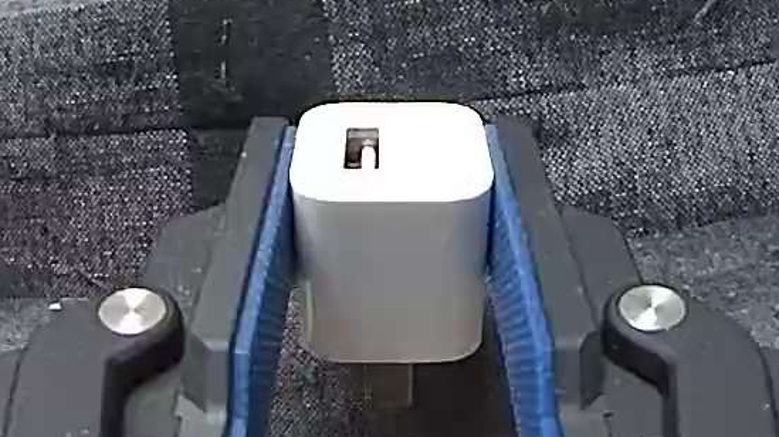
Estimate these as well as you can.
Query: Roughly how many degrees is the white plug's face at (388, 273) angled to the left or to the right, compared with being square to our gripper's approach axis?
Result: 1° left
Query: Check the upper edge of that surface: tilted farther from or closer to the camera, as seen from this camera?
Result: Closer
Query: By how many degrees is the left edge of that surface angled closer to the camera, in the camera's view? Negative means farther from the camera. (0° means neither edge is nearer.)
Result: -2
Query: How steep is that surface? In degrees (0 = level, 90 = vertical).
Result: 32°
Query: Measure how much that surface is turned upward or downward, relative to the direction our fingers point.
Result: 4° down
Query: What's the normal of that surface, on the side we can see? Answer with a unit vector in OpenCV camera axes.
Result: (-0.02, 0.62, -0.78)
